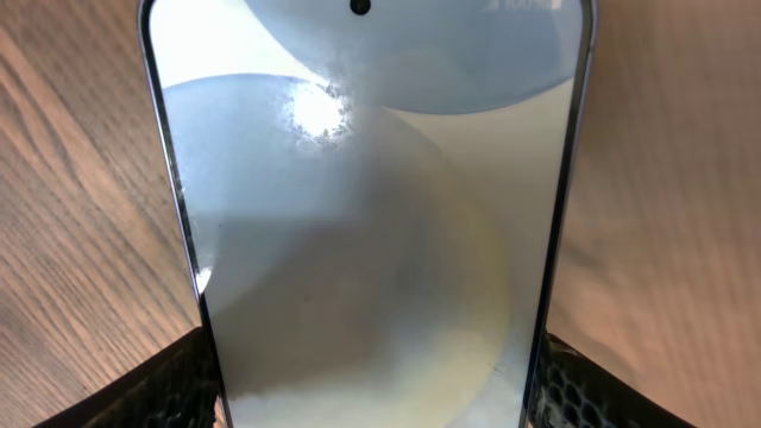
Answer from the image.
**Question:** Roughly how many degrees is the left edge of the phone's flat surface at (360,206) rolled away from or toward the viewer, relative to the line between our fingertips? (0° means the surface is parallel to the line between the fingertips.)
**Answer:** 3° away from the viewer

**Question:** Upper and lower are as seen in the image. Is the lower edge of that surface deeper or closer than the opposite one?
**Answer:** Deeper

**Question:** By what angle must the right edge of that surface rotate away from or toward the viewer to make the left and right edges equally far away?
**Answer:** Turn it 6° away from the viewer

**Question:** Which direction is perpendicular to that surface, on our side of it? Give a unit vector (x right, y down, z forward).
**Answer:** (-0.05, 0.33, -0.94)

